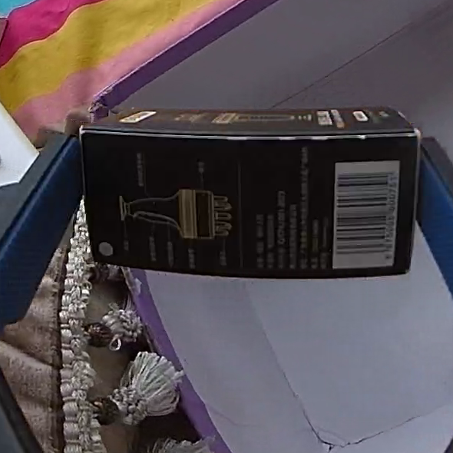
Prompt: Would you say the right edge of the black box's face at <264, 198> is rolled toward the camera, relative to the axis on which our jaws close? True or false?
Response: True.

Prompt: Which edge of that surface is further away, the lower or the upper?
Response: Lower.

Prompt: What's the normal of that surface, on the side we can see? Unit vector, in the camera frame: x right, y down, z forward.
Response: [-0.20, 0.37, -0.91]

